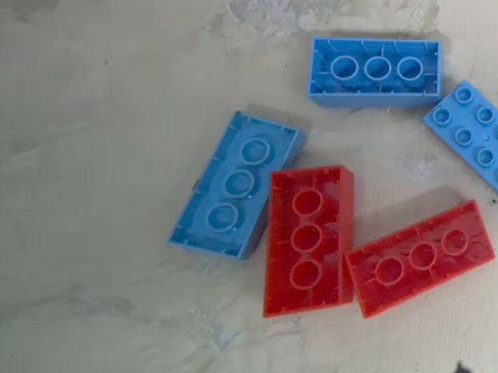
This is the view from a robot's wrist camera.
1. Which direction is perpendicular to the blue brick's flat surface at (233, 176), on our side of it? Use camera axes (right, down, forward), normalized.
x=-0.32, y=-0.15, z=-0.94
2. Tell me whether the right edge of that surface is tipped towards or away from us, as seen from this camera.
Towards us.
